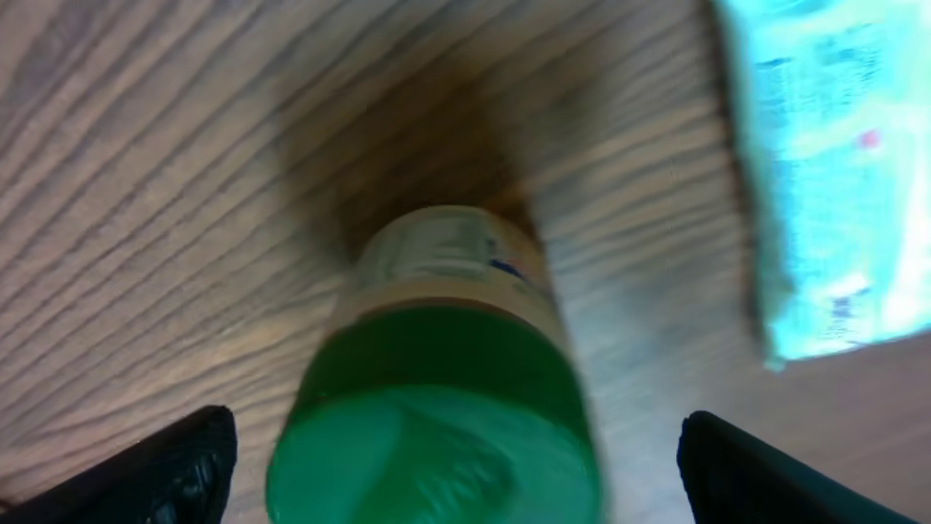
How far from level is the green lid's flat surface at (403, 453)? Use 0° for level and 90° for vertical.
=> 15 deg
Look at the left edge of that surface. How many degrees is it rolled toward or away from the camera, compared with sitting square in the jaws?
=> away from the camera by 4 deg
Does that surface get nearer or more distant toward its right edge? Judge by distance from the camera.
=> nearer
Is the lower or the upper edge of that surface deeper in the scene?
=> the lower edge
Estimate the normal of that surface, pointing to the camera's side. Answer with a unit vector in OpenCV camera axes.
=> (-0.07, 0.21, -0.98)
